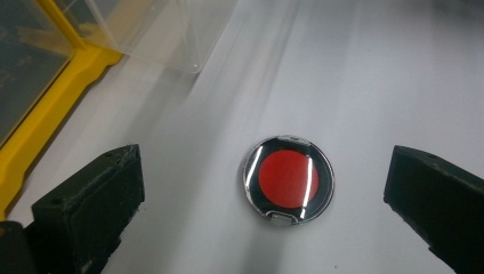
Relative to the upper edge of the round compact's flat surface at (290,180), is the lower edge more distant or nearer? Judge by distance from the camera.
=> Nearer
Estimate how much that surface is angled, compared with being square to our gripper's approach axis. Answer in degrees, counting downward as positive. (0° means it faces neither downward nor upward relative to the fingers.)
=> -42
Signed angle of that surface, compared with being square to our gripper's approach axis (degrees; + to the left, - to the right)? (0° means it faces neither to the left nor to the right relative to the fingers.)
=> -1
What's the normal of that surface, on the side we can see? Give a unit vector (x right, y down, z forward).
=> (0.01, -0.41, -0.91)
